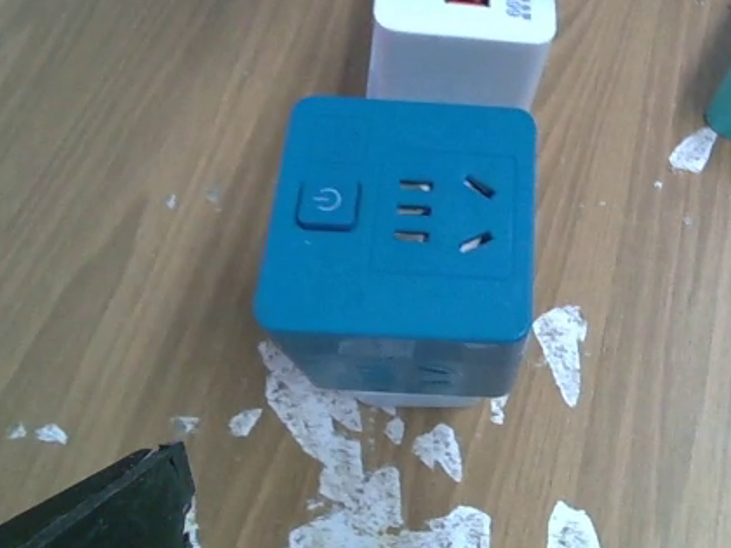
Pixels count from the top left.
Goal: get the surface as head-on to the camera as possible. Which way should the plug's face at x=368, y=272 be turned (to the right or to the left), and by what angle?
Turn it right by 7 deg.

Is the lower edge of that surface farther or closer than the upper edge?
Closer.

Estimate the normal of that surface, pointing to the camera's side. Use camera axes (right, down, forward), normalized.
(-0.12, -0.36, -0.92)

